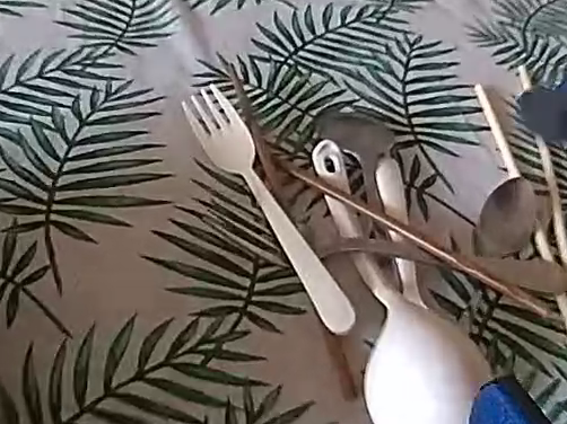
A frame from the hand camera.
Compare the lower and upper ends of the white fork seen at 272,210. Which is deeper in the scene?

the upper end

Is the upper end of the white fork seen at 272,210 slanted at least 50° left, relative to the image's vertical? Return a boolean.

false

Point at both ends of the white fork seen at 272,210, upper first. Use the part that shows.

193,91 and 349,330

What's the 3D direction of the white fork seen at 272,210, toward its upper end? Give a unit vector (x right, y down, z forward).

x=-0.42, y=-0.63, z=0.66

